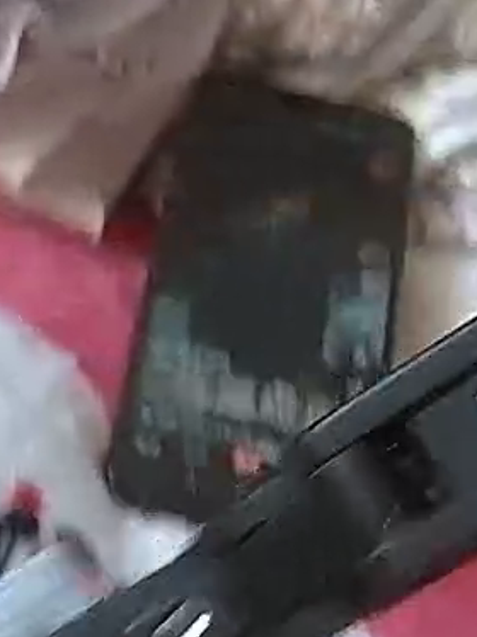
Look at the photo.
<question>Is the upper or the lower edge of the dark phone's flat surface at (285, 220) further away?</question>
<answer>Upper</answer>
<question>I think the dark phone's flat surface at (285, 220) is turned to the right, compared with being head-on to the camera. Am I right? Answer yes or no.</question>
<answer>Yes</answer>
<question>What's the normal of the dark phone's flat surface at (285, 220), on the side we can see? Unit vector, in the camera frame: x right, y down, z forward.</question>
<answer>(0.26, -0.61, -0.74)</answer>
